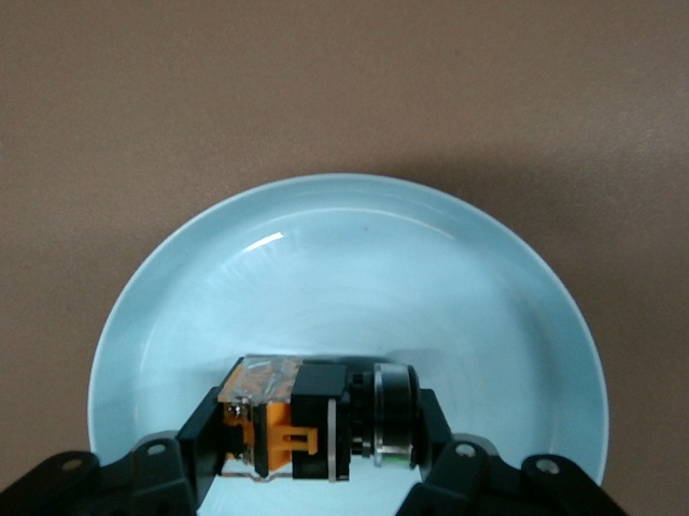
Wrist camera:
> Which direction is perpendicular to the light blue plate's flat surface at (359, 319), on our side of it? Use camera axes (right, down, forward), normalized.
[-0.05, 0.14, -0.99]
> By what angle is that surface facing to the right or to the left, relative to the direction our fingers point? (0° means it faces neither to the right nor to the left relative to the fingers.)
2 degrees to the left
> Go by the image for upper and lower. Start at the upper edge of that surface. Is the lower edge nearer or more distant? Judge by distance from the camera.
more distant
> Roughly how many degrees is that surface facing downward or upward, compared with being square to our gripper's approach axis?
3 degrees downward
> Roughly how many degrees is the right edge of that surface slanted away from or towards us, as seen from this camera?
1 degree towards us
